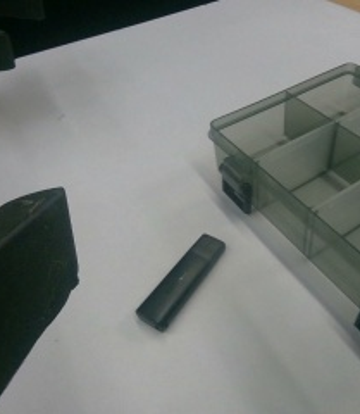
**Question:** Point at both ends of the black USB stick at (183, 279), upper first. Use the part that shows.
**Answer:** (217, 237) and (147, 323)

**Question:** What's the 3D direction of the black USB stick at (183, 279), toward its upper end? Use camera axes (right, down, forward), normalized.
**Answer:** (0.60, -0.63, 0.50)

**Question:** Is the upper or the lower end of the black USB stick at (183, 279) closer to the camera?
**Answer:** The lower end.

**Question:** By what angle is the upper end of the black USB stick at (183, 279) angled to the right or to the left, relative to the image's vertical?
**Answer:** 39° to the right.

